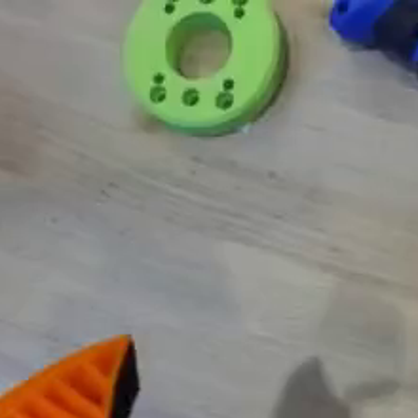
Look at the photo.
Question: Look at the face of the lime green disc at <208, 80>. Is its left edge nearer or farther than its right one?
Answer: farther

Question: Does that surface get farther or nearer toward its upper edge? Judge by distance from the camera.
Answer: farther

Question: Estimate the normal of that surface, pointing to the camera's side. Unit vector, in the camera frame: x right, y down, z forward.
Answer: [-0.30, -0.22, -0.93]

